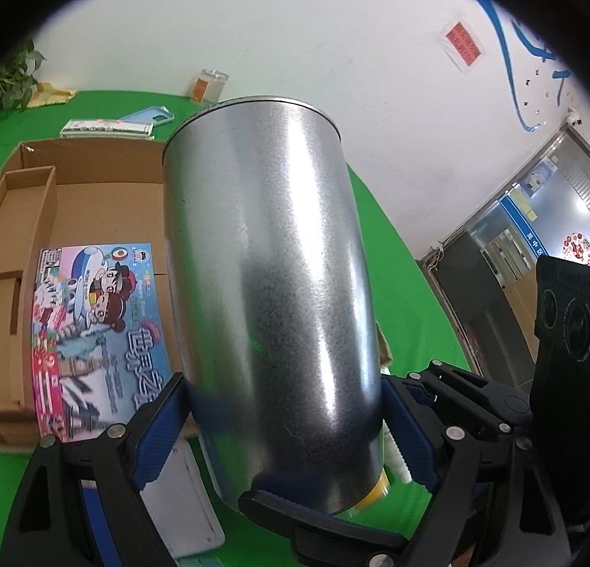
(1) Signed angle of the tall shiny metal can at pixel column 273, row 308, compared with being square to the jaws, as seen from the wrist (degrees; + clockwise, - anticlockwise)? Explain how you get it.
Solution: Ends: upper column 248, row 97; lower column 305, row 518
Axis, lower to upper (right, down, forward): [-0.14, -0.99, 0.08]
Fingers: [-0.05, -0.21, 0.98]
Result: -8
